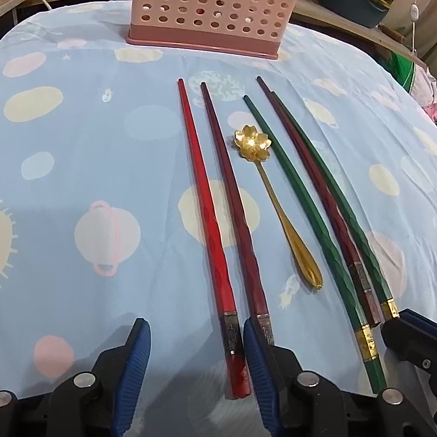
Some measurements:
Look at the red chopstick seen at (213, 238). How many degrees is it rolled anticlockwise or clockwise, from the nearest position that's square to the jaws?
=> 11 deg anticlockwise
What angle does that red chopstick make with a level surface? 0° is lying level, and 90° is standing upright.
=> 0 deg
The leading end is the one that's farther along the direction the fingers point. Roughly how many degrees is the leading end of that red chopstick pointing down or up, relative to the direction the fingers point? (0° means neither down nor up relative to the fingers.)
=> 47 deg up
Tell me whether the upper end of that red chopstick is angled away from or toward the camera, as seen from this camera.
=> away
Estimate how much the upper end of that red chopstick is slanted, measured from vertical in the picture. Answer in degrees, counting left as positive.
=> 11
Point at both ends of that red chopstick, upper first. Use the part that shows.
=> (179, 79) and (242, 397)
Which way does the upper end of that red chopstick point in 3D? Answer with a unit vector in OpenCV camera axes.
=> [-0.18, -0.83, 0.53]
